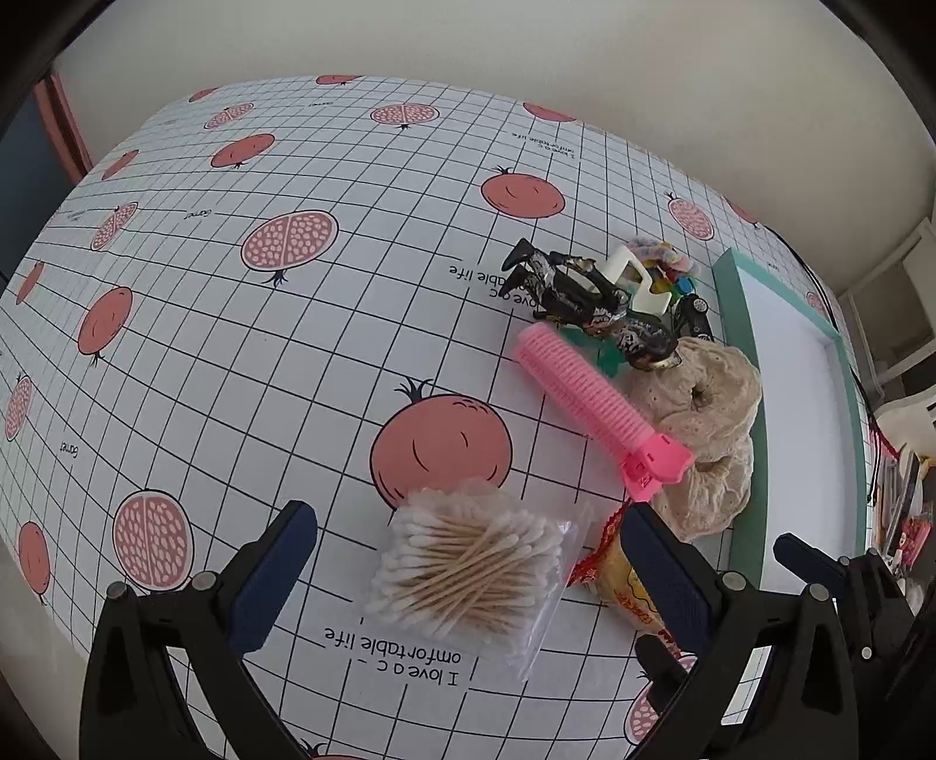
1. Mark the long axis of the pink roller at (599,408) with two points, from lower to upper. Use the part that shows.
(672,488) and (521,331)
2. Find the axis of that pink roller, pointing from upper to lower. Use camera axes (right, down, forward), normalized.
(0.61, 0.68, -0.40)
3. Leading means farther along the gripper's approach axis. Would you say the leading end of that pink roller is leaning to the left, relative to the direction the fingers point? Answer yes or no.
yes
